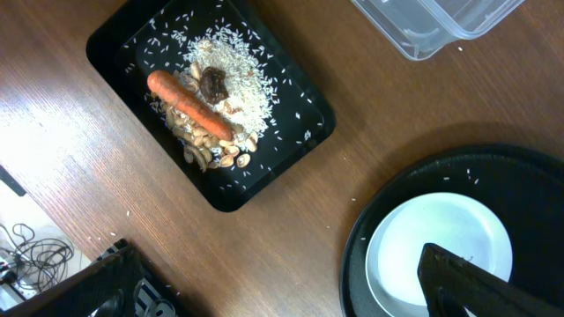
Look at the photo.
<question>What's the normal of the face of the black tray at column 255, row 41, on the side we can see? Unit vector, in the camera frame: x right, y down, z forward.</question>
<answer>(-0.04, 0.10, -0.99)</answer>
